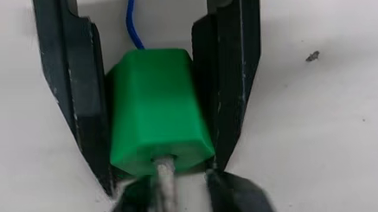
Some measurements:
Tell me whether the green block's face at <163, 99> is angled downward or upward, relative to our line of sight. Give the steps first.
Normal (right, down, forward): x=0.21, y=-0.49, z=-0.84
Result: upward
